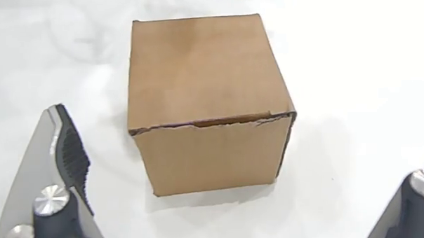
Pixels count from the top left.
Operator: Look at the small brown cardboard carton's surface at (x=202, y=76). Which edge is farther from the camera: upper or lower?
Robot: Upper
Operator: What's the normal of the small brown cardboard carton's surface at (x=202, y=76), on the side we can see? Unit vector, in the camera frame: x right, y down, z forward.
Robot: x=-0.04, y=-0.53, z=-0.85
